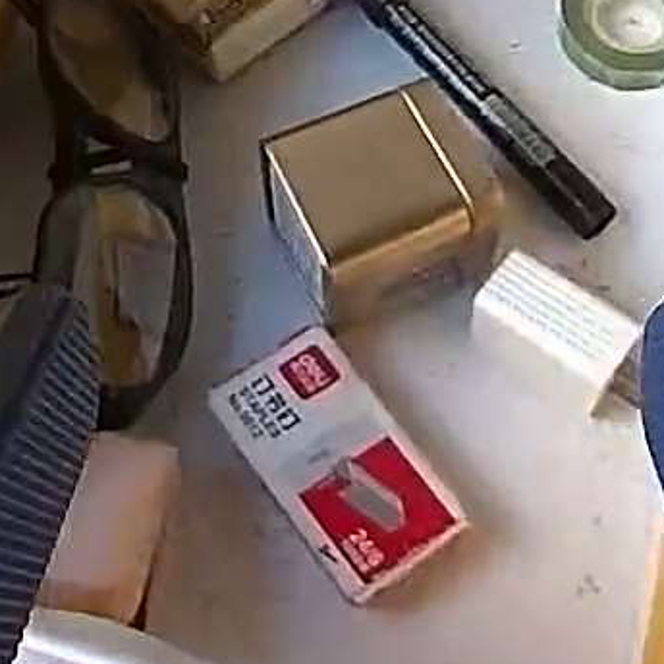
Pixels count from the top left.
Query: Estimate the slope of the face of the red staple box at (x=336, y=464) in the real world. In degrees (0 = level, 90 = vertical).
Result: 1°.
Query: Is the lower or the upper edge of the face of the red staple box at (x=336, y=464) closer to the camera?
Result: The lower edge.
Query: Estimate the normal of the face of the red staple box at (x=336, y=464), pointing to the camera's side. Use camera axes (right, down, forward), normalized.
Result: x=-0.04, y=-0.39, z=-0.92
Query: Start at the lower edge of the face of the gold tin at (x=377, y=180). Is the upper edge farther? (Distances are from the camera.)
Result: Yes.
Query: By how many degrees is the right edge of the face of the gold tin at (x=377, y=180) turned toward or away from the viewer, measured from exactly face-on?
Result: Away from the viewer by 2°.
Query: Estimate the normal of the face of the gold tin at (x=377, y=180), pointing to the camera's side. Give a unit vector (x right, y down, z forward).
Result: x=-0.01, y=-0.36, z=-0.93
